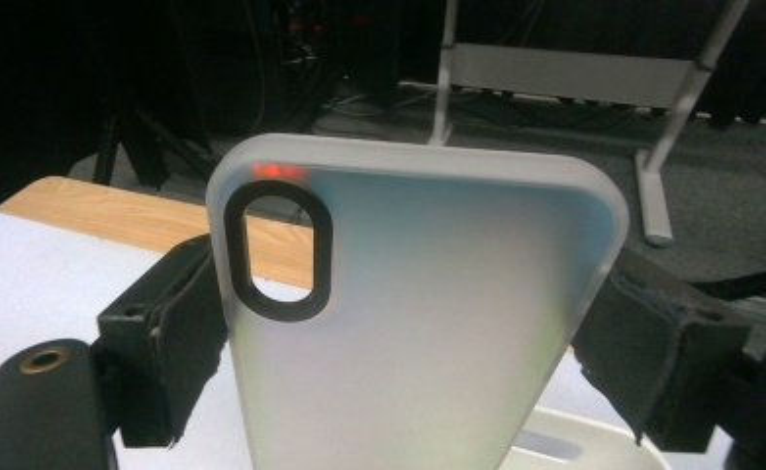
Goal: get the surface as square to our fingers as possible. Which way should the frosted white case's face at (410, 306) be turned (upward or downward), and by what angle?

Turn it 15° up.

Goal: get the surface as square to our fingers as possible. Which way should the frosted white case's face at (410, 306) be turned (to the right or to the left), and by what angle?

Turn it 3° right.

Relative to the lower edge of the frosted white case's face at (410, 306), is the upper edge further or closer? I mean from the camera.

Closer.

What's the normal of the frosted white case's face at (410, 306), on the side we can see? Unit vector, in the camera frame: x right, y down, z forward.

[0.02, 0.54, -0.84]

